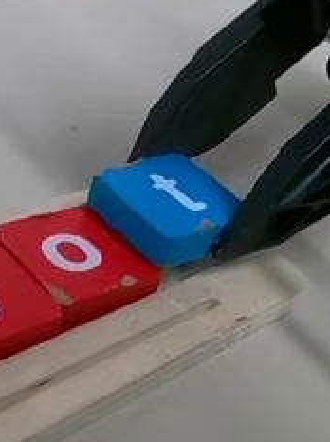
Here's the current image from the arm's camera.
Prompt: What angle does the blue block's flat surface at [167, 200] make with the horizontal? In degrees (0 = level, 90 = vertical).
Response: 2 degrees

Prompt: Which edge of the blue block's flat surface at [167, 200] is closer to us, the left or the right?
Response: left

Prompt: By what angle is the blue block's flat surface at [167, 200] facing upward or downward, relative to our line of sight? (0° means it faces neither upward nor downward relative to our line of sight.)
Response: up by 57 degrees

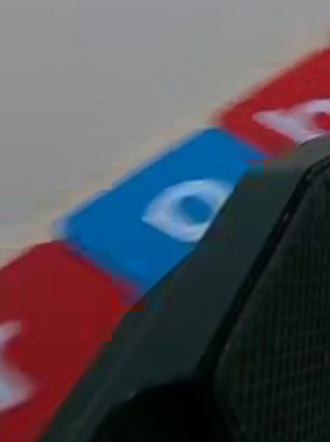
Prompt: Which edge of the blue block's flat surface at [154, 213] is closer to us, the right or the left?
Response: right

